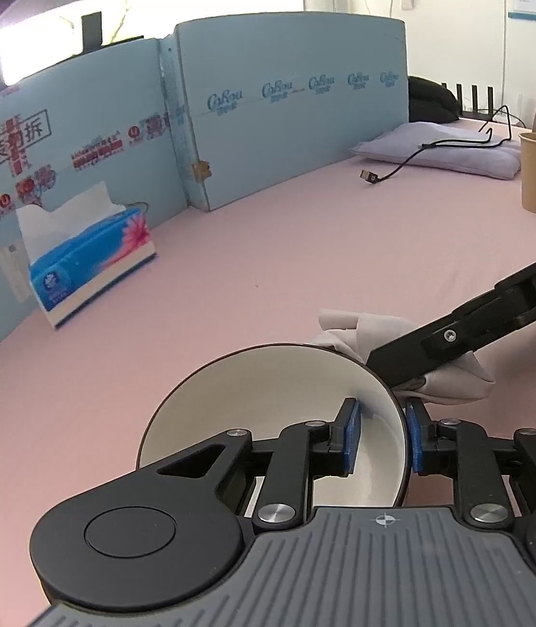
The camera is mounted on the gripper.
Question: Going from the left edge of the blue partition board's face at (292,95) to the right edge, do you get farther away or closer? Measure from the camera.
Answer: farther away

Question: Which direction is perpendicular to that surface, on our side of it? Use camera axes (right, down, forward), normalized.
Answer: x=0.57, y=0.36, z=-0.74

